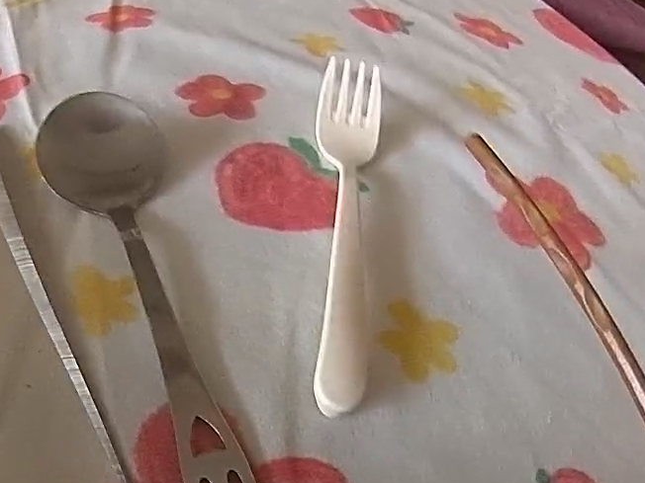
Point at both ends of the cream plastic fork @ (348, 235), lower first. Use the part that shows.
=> (340, 417) and (344, 54)
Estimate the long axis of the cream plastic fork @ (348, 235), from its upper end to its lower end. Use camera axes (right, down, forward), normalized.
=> x=-0.05, y=0.69, z=-0.72
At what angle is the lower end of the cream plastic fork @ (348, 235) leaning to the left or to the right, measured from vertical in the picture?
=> Left by 1°.
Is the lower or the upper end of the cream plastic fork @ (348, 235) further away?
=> Upper.
